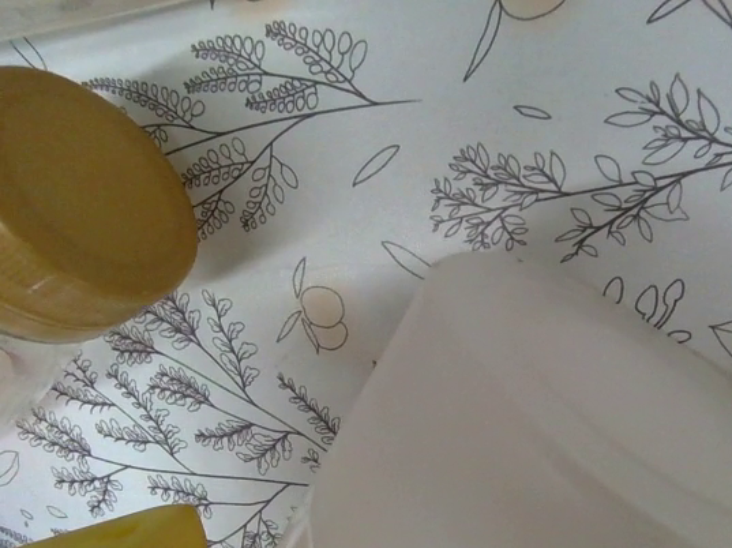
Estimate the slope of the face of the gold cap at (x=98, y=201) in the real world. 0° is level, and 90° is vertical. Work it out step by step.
Normal (right, down, forward): [0.86, -0.33, -0.40]
Up: [-0.41, 0.22, -0.89]
Result: 86°
